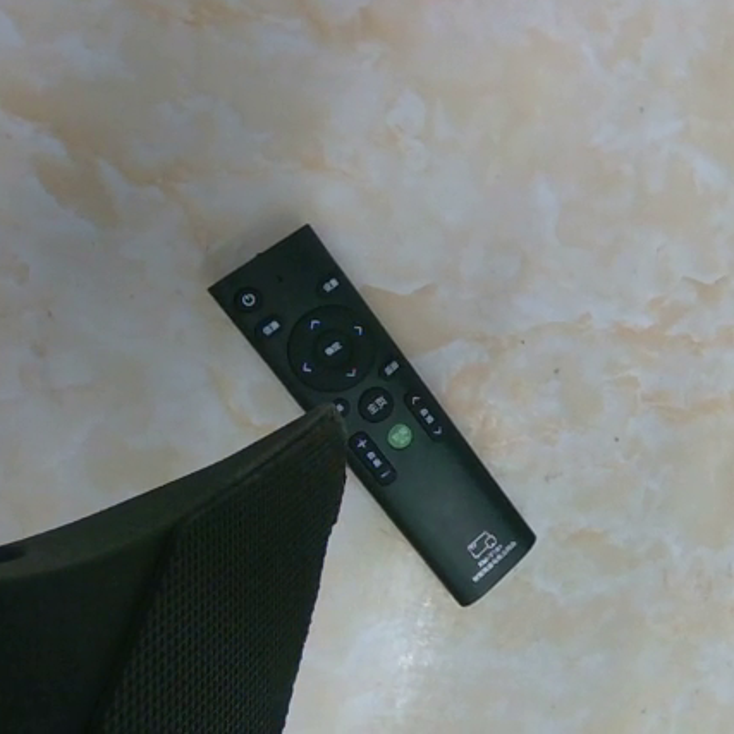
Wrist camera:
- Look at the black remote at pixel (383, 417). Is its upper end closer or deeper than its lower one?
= closer
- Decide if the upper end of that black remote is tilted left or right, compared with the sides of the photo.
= left
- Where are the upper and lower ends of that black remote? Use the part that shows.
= (263, 251) and (502, 579)
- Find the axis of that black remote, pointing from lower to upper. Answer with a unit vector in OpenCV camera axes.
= [-0.56, -0.80, -0.19]
